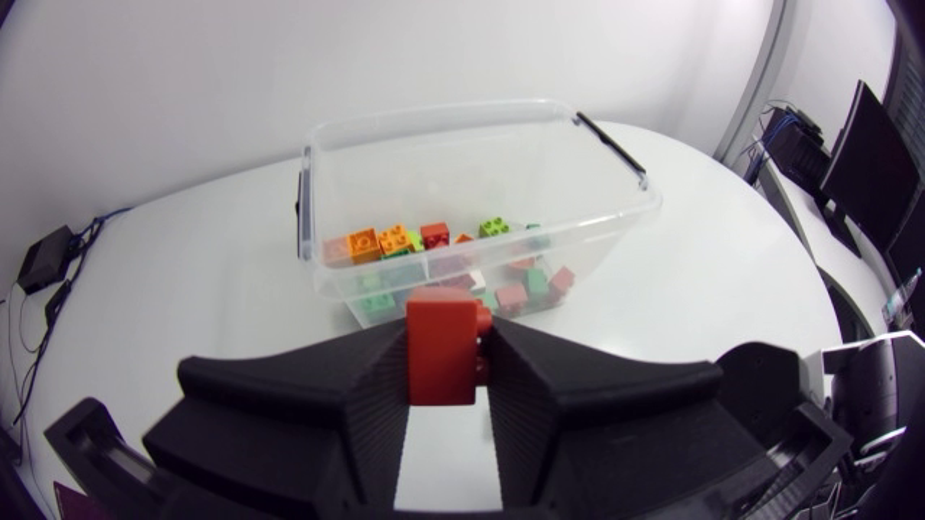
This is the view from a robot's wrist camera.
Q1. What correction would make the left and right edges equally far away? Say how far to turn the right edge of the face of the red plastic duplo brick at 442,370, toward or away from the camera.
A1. 0 degrees

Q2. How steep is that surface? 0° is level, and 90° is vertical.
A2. 38 degrees

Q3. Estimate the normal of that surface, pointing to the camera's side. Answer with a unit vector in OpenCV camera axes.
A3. x=0.06, y=0.00, z=-1.00

